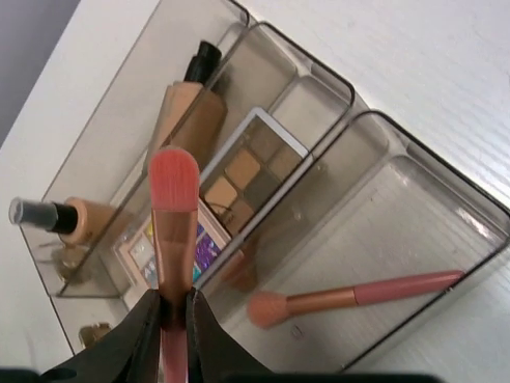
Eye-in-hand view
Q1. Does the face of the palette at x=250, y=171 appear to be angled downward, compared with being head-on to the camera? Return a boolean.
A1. false

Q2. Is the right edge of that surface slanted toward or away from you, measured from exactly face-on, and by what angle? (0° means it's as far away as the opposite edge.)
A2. 30° toward me

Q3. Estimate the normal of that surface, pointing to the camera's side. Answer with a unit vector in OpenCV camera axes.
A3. x=-0.47, y=-0.19, z=-0.86

